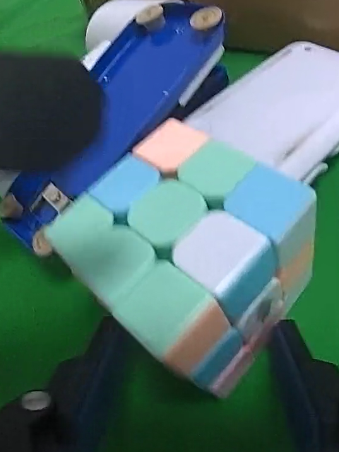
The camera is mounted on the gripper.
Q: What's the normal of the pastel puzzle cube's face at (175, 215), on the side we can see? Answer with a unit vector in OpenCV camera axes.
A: [-0.27, -0.55, -0.79]
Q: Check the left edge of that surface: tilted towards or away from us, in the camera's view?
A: Away.
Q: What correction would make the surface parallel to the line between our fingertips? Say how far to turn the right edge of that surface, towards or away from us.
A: Turn it 13° away from us.
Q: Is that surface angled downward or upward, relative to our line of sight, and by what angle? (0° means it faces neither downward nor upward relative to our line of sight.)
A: 37° up.
